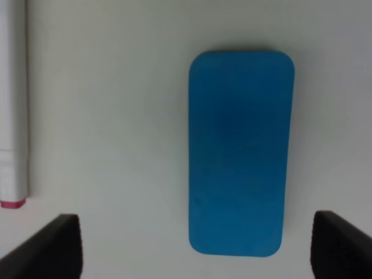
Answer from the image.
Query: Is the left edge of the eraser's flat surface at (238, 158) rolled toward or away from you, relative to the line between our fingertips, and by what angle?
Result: 3° away
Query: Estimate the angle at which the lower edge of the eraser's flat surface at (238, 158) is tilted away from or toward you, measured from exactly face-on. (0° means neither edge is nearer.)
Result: 18° away
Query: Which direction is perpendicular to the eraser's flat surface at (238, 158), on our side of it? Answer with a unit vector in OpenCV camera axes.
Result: [-0.06, 0.25, -0.97]
